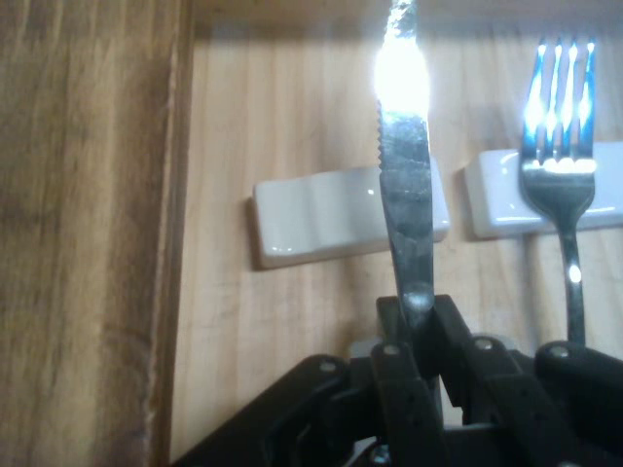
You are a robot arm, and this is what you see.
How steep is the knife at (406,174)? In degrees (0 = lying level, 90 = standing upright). 20 deg
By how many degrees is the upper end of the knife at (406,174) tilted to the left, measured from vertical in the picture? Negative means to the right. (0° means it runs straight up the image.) 4
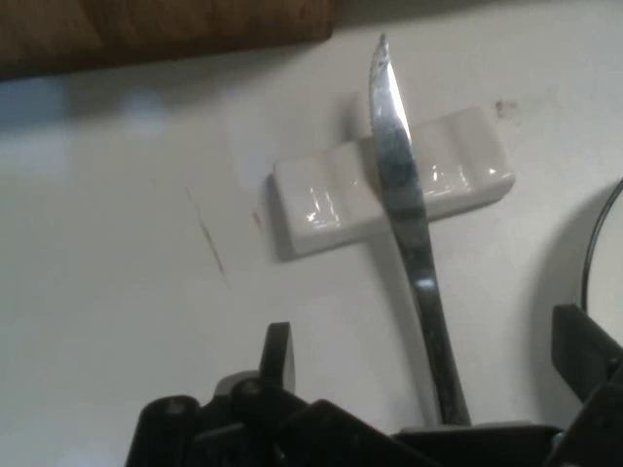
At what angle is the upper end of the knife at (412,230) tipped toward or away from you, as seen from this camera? 3 deg away from me
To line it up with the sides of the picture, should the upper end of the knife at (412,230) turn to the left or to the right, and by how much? turn it 13 deg to the right
